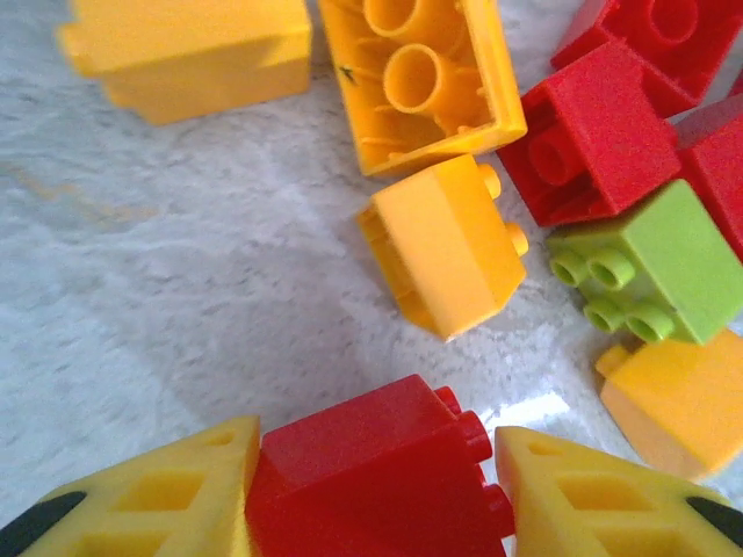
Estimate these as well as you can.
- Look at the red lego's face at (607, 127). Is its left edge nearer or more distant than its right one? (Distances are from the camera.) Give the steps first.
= Normal (right, down, forward): [0.14, 0.02, -0.99]
Result: nearer
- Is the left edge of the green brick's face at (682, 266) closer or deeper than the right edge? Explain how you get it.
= Normal (right, down, forward): [0.13, 0.03, -0.99]
Result: closer
